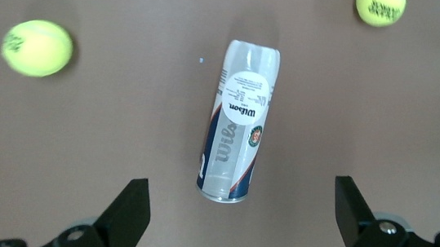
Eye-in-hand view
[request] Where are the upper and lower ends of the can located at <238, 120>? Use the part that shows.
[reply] <257, 45> and <218, 201>
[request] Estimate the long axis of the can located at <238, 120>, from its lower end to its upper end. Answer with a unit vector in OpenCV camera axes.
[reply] [0.22, -0.94, -0.26]
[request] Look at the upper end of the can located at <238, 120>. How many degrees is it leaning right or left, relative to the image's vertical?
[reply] Right by 14°
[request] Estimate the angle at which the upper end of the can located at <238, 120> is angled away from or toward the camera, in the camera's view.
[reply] Toward by 15°
